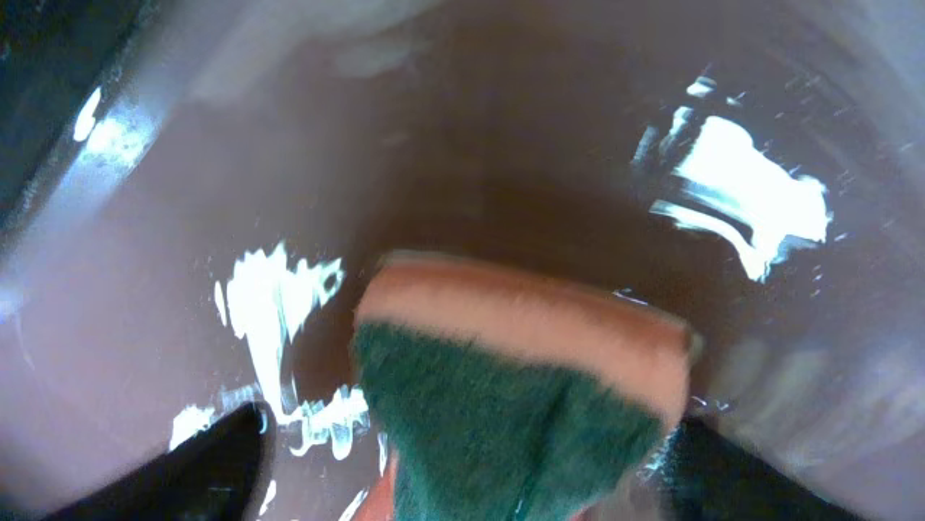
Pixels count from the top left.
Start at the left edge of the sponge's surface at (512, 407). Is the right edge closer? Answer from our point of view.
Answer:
Yes.
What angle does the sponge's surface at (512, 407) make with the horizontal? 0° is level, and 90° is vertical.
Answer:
9 deg.
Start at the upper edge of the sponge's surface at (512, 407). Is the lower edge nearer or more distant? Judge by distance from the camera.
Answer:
More distant.
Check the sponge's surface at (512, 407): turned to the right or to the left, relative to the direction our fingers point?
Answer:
Left.
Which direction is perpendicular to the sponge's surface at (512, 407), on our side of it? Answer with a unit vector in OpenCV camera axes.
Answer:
(-0.24, 0.22, -0.95)
